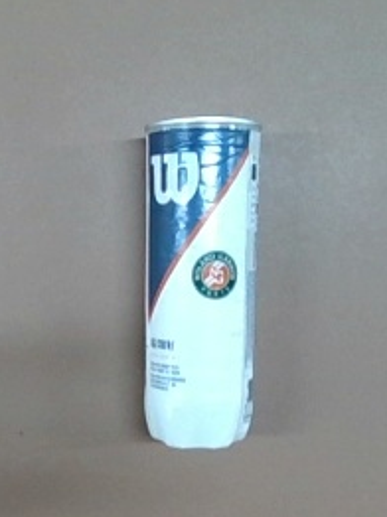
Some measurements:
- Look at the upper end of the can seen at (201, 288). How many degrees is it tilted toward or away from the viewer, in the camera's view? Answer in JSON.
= {"direction": "toward", "degrees": 4}
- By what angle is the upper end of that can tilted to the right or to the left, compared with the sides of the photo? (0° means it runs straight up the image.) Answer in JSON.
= {"direction": "right", "degrees": 3}
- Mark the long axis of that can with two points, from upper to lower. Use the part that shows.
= (209, 117) and (194, 447)
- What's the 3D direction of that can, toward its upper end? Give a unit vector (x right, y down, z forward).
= [0.03, -1.00, -0.03]
